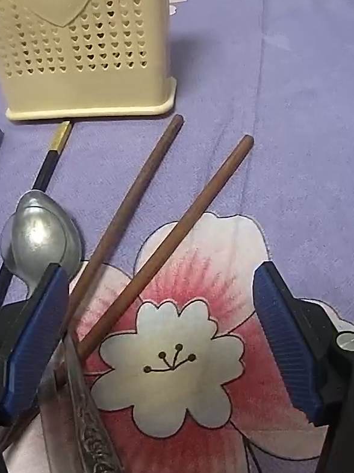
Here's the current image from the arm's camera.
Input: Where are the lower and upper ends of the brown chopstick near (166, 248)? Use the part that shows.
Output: (77, 356) and (252, 137)
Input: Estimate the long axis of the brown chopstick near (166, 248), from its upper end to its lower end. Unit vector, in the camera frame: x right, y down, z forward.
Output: [-0.55, 0.70, -0.46]
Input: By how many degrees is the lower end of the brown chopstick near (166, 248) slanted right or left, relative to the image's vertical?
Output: left by 39°
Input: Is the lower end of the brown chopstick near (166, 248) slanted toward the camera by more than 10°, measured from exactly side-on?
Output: yes
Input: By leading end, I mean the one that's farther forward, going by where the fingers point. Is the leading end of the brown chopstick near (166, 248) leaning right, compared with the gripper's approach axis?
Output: yes
